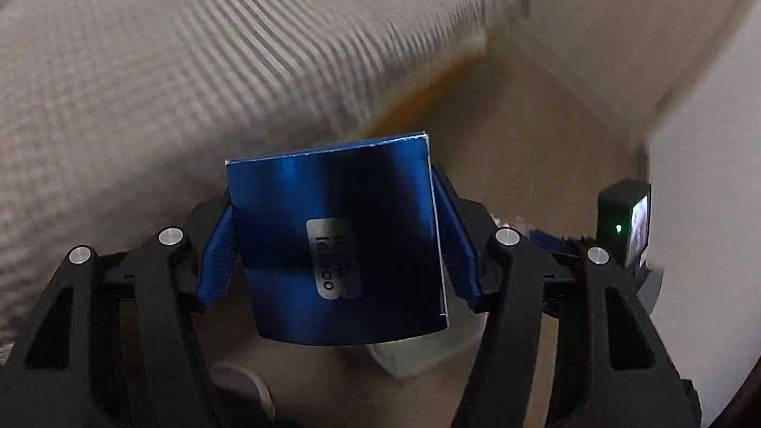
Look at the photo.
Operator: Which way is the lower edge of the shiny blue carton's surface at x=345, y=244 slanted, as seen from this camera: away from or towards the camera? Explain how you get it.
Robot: Normal (right, down, forward): x=-0.01, y=0.14, z=-0.99
Result: away
